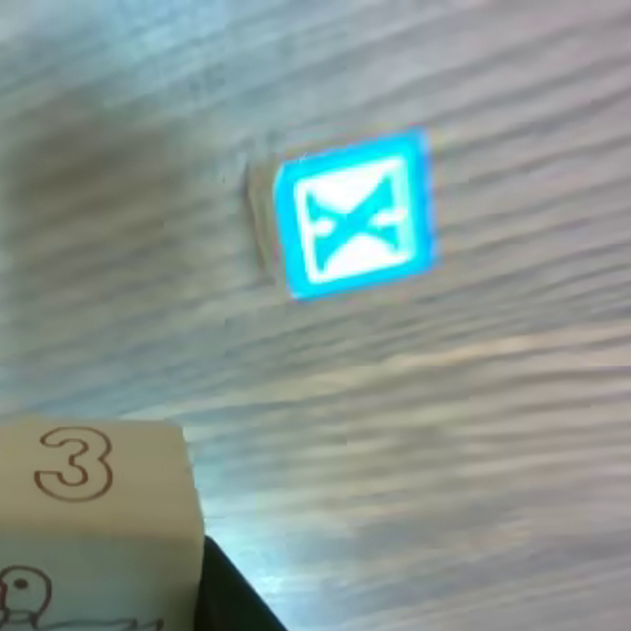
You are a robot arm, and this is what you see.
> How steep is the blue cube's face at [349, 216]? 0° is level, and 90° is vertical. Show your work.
Normal (right, down, forward): (0.28, 0.28, -0.92)
Up: (0.29, 0.28, -0.92)
Result: 0°
